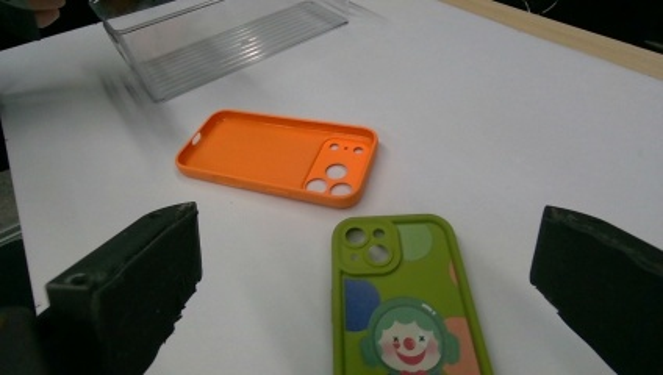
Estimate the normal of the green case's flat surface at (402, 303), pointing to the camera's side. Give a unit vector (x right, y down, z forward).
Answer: x=-0.06, y=-0.64, z=-0.76
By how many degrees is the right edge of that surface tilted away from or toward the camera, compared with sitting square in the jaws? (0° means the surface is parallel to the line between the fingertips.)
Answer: 4 degrees toward
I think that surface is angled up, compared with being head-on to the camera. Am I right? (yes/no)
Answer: yes
